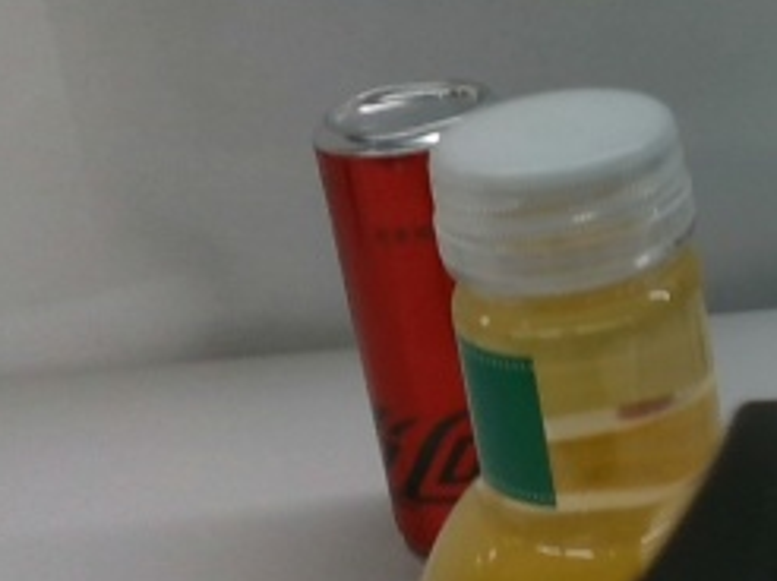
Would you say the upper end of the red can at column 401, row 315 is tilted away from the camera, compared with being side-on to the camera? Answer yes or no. No
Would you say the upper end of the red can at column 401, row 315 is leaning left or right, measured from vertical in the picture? Left
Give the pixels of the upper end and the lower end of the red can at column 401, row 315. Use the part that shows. column 353, row 90 and column 449, row 547
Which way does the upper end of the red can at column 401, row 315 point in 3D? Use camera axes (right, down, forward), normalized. x=-0.20, y=-0.89, z=-0.41
